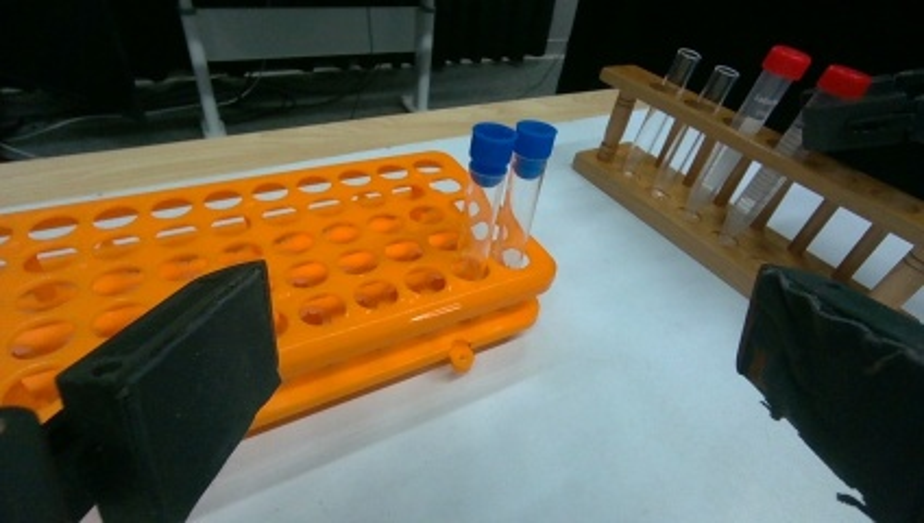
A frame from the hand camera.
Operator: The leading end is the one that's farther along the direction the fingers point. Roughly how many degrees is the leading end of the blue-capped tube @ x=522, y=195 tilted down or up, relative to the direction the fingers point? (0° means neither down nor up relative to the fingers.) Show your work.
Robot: Ends: lower x=505, y=266; upper x=540, y=121
Axis, upper to lower (right, down, forward): (-0.12, 0.75, 0.65)
Fingers: (0.00, -0.30, 0.95)
Result: 67 degrees down
